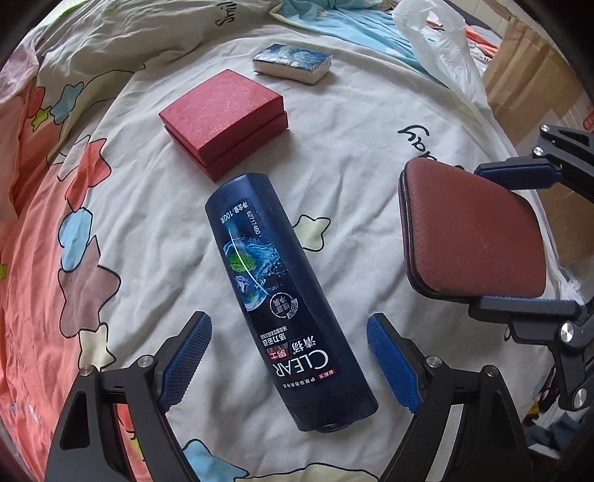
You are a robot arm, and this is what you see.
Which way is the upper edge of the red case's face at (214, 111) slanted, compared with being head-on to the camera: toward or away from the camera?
away
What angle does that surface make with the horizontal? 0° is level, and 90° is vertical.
1°
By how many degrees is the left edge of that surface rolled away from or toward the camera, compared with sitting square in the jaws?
away by 3°
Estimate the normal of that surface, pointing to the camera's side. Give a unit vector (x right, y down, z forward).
[0.00, -0.26, -0.96]
